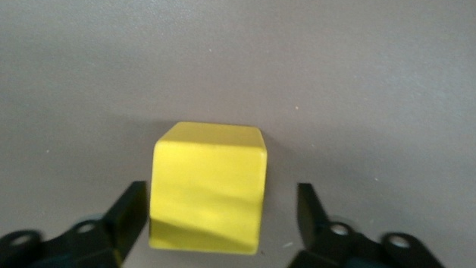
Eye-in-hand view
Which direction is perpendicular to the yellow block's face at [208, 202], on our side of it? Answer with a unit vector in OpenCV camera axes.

x=0.06, y=0.16, z=-0.98

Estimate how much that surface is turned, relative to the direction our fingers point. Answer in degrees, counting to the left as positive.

-4

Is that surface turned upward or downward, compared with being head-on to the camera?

Downward.

